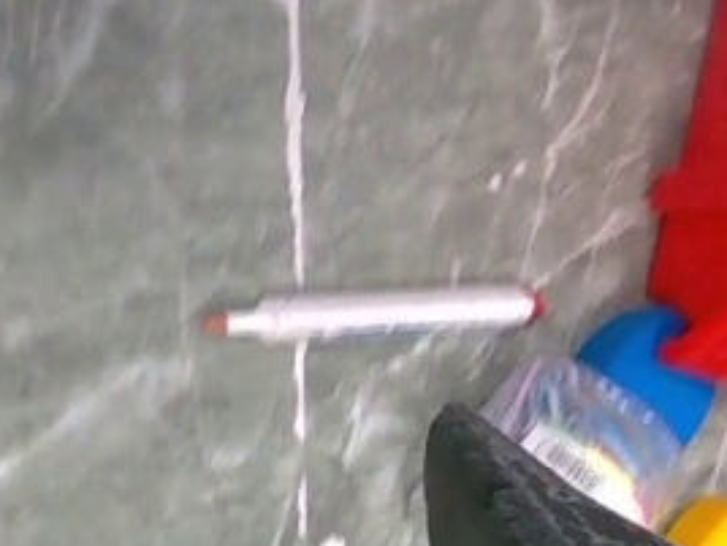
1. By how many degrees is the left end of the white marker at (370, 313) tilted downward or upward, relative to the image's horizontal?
down by 4 deg
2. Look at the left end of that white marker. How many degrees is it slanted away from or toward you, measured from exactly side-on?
toward by 31 deg
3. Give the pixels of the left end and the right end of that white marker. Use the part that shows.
(201, 324) and (543, 302)
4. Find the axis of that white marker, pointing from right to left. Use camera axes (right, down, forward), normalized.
(-0.86, 0.04, -0.50)
